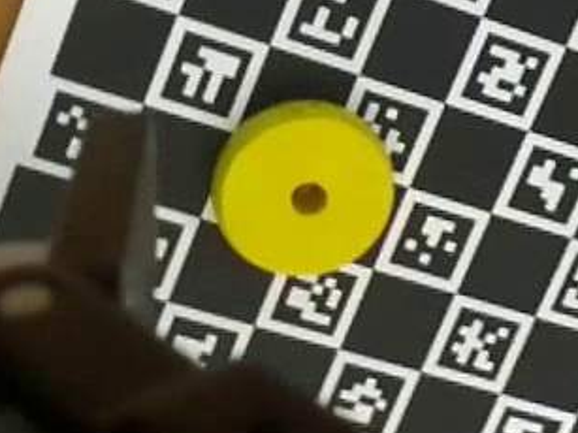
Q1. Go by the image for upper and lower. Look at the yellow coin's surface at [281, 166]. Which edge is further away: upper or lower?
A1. lower

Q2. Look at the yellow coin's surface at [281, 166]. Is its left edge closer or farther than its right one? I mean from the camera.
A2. closer

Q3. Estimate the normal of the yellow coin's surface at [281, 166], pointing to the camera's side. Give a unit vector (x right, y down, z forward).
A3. [0.18, 0.40, -0.90]

